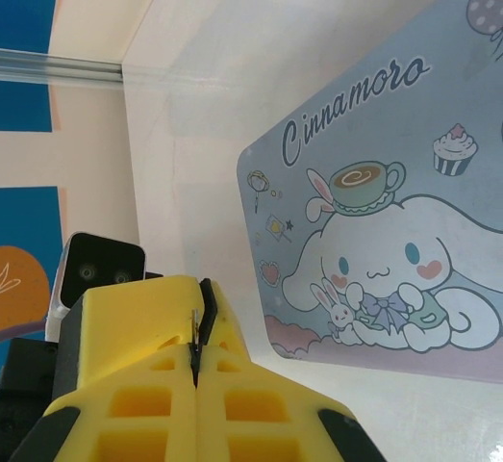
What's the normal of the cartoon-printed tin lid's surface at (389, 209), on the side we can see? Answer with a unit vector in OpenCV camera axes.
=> [-0.82, 0.09, -0.56]
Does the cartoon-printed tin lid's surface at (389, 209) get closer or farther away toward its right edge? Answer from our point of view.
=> closer
